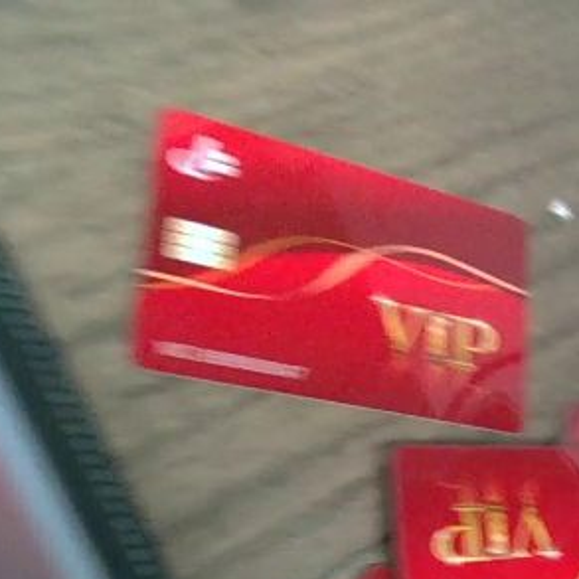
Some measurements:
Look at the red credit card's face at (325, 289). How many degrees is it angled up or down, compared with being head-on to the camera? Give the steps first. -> Normal (right, down, forward): x=0.30, y=-0.37, z=-0.88
Result: 23° up.
